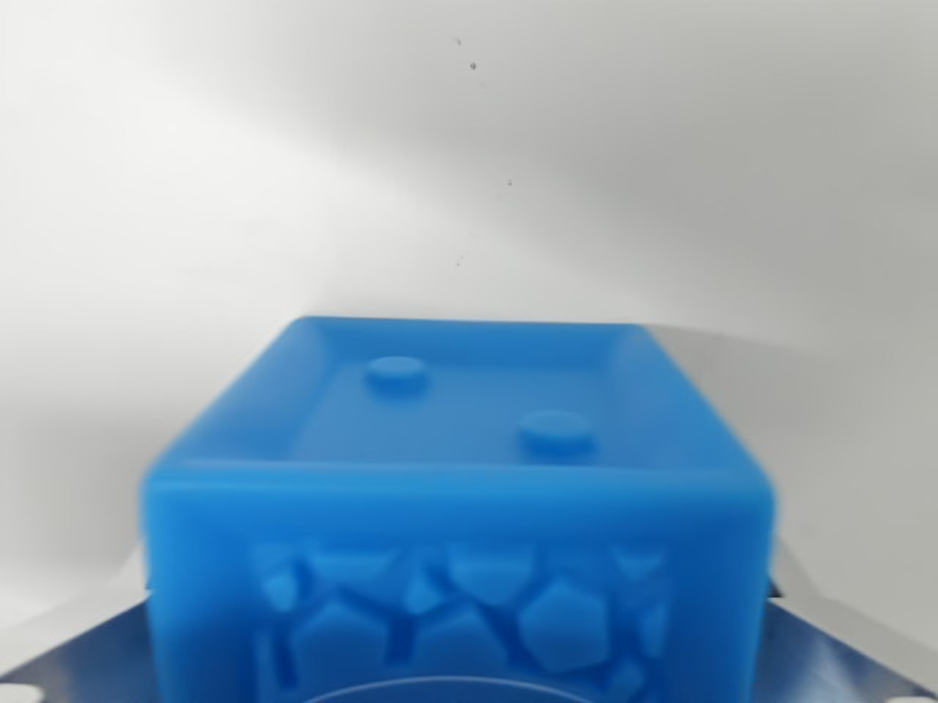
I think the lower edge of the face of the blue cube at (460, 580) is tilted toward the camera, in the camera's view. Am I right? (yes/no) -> No.
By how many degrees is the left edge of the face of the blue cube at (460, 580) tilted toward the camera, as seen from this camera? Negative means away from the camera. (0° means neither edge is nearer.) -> 0
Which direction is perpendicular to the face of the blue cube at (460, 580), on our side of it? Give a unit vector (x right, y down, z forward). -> [0.01, 0.30, -0.96]
